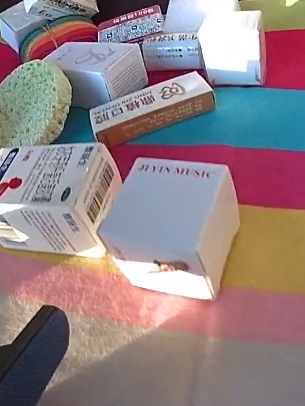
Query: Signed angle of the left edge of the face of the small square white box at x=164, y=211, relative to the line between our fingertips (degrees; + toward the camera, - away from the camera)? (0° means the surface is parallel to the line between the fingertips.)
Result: -8
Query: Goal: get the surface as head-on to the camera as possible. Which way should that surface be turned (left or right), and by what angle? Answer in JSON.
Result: {"turn": "right", "degrees": 18}
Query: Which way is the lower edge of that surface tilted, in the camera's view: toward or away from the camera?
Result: Toward.
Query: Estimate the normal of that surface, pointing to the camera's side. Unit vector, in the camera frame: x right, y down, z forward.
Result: x=-0.27, y=-0.59, z=-0.76
